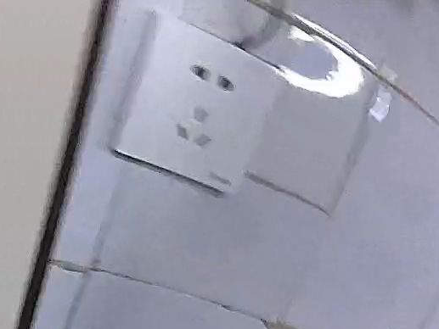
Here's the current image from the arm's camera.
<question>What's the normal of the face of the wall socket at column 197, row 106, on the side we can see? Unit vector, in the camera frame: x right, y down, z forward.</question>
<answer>x=0.45, y=0.30, z=-0.84</answer>
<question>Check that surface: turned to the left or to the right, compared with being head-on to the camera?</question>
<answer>to the right</answer>
